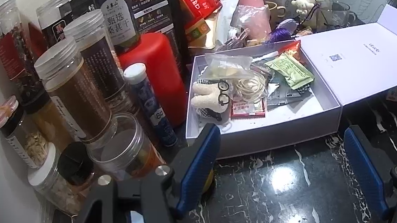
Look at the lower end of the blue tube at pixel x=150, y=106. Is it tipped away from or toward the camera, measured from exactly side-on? away
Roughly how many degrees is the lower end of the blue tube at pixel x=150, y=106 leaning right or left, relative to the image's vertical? right by 28 degrees
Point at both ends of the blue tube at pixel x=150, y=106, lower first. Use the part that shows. x=173, y=146 and x=130, y=65
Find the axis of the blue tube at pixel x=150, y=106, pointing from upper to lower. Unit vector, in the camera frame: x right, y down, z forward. x=0.28, y=0.71, z=0.65
